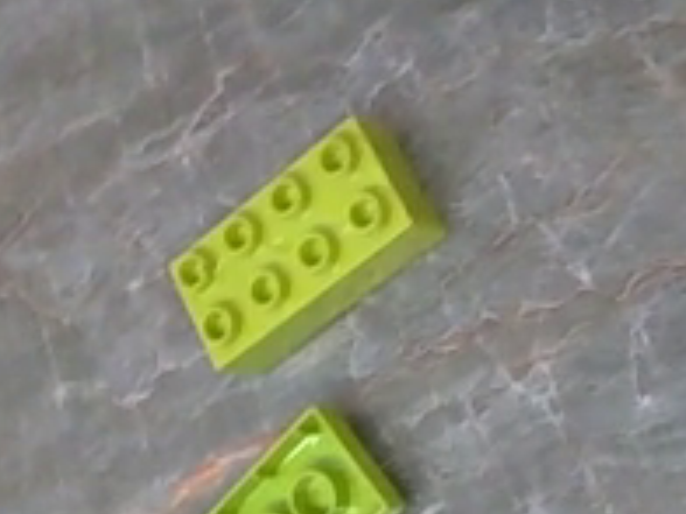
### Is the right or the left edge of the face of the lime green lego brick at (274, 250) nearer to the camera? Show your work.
Normal (right, down, forward): x=-0.52, y=-0.12, z=-0.84
Result: The right edge

